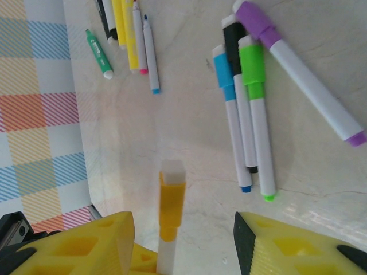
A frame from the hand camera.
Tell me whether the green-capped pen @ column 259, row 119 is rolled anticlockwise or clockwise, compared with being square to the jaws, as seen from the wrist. Anticlockwise.
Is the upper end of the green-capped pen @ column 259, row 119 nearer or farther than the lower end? Nearer.
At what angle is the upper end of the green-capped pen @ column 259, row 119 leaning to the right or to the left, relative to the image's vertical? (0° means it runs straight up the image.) 7° left.
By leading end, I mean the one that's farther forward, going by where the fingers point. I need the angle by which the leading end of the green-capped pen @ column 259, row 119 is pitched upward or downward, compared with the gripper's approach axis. 74° up.
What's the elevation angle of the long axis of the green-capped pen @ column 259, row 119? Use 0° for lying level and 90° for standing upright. 4°.
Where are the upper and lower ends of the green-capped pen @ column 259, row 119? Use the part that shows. column 248, row 35 and column 269, row 200
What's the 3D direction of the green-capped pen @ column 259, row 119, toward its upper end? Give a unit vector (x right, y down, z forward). [-0.18, -0.97, -0.17]
